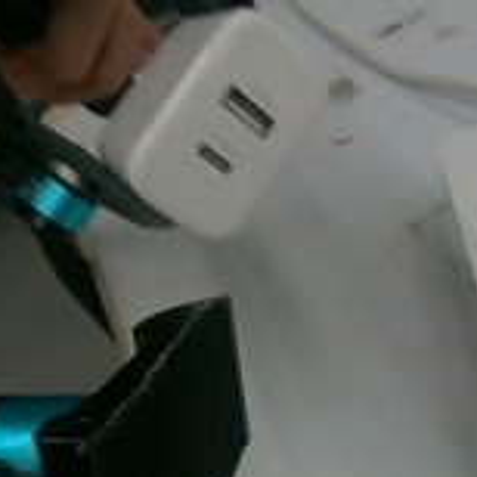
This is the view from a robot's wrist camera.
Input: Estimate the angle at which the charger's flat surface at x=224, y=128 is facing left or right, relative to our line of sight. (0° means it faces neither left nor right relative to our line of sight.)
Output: Right by 11 deg.
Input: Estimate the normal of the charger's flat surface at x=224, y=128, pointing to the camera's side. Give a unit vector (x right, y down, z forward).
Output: [0.21, 0.14, -0.97]
